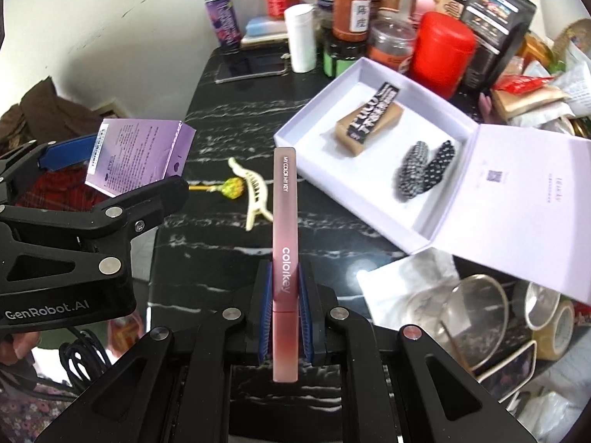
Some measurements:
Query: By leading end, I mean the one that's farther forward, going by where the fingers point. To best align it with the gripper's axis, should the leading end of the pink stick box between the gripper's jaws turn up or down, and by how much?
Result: turn it 59 degrees down
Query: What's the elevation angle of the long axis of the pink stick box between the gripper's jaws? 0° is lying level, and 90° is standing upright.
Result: 5 degrees
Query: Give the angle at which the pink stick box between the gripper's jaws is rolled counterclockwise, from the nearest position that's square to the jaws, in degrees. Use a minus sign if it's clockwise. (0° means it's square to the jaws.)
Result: 0
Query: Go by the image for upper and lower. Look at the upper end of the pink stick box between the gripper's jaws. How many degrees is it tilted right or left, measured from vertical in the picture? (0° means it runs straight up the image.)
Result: 0 degrees
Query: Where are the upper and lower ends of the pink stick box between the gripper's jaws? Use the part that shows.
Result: (285,147) and (285,382)
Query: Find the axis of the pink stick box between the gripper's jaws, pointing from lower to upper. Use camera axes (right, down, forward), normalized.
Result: x=-0.01, y=-0.98, z=0.21
